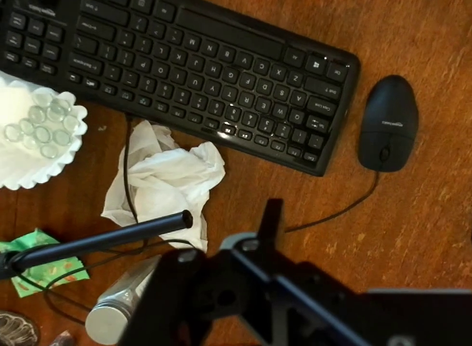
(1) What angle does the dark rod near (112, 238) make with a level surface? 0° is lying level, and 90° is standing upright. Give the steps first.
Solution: Ends: left (11, 264); right (192, 218)
Axis, right to left (right, down, forward): [-0.91, 0.25, 0.33]
Up: [-0.22, 0.25, -0.94]
Result: 3°
